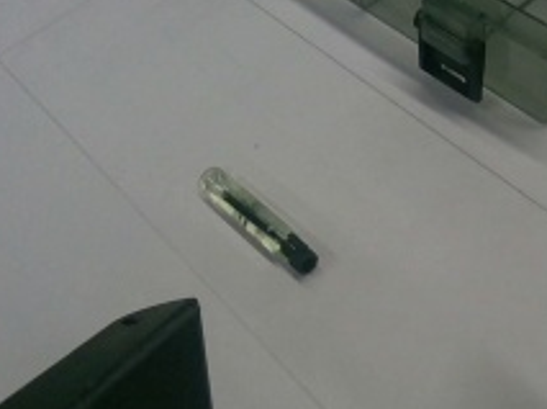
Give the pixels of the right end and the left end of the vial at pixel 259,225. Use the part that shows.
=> 311,272 and 203,174
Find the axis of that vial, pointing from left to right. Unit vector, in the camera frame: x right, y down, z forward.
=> [0.58, 0.50, -0.64]
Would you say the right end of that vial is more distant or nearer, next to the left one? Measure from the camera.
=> nearer
